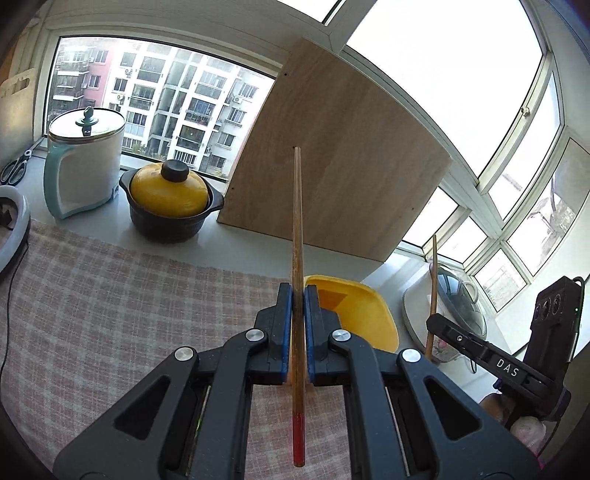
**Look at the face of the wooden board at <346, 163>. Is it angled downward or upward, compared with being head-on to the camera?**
down

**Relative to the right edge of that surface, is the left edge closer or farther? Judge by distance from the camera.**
closer

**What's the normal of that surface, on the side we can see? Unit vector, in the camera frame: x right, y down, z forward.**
(0.27, 0.60, -0.75)

